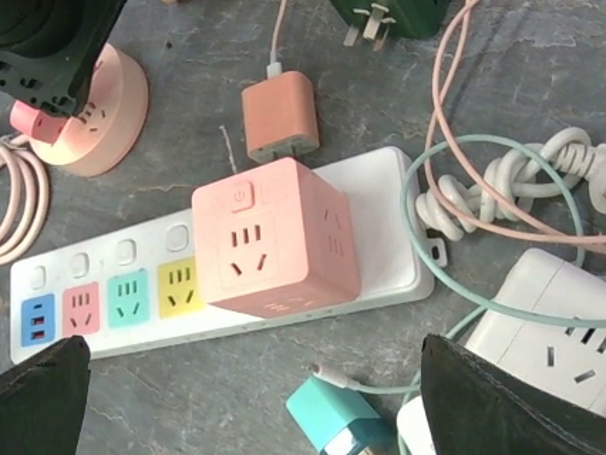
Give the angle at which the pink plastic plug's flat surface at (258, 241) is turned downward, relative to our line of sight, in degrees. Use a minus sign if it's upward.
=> -13
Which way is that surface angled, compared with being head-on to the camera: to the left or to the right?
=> to the left
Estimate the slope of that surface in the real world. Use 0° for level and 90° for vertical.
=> 2°
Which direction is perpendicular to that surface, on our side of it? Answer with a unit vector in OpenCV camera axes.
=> [-0.45, -0.22, -0.87]
